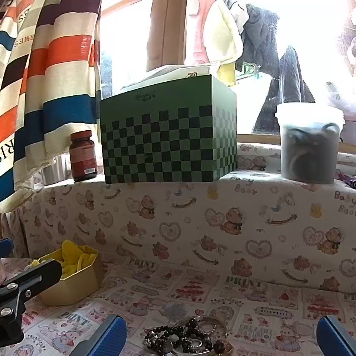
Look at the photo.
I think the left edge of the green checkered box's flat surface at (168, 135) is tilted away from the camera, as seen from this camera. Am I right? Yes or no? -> Yes
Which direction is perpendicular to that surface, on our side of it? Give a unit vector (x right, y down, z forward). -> [-0.44, 0.18, -0.88]
